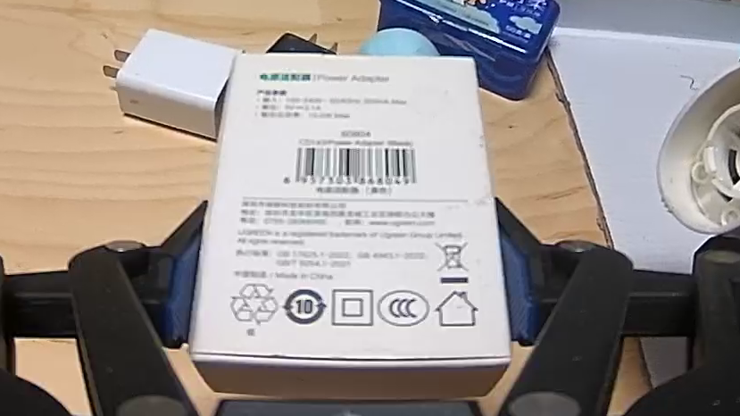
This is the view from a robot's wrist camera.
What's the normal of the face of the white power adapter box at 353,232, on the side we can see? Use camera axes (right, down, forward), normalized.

[0.03, -0.51, -0.86]

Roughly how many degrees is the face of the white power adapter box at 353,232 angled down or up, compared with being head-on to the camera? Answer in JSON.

{"direction": "up", "degrees": 29}

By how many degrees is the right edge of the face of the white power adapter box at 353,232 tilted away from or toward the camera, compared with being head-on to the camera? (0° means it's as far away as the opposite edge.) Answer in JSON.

{"direction": "away", "degrees": 1}

